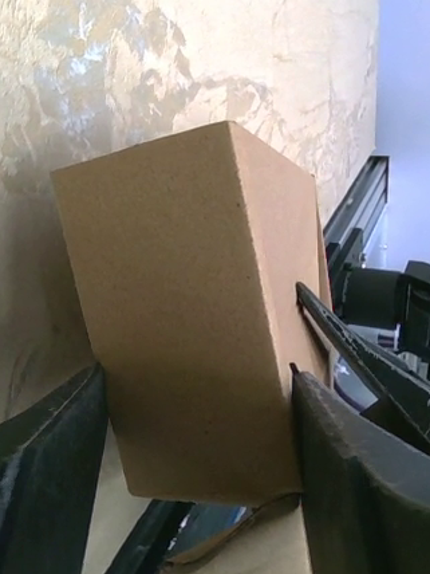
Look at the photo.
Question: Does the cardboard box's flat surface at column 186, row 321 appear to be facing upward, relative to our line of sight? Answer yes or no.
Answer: no

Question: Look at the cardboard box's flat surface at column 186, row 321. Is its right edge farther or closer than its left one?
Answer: closer

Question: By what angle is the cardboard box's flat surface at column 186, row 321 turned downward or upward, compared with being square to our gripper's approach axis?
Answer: 39 degrees upward

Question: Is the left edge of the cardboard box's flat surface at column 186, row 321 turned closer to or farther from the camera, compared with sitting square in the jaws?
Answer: farther from the camera

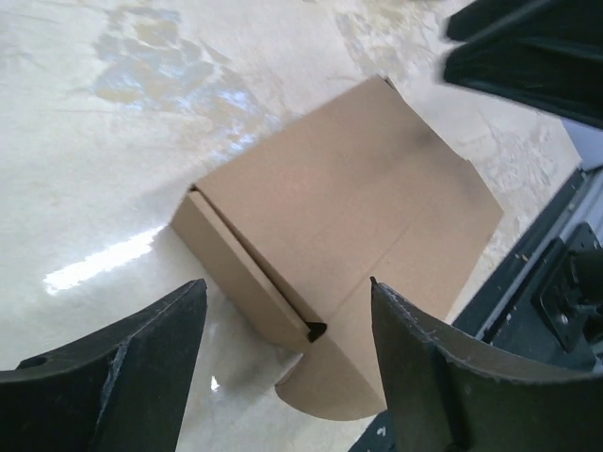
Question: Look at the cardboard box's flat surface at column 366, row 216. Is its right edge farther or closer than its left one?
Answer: farther

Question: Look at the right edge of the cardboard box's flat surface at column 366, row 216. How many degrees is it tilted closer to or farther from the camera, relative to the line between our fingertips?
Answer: 24 degrees farther from the camera

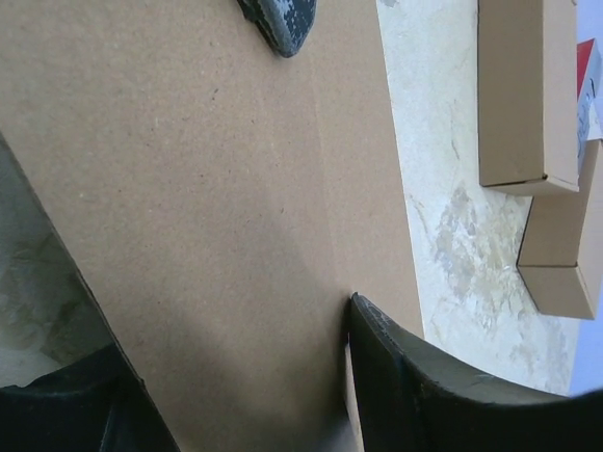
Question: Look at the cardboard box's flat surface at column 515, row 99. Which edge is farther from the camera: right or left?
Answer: the left edge

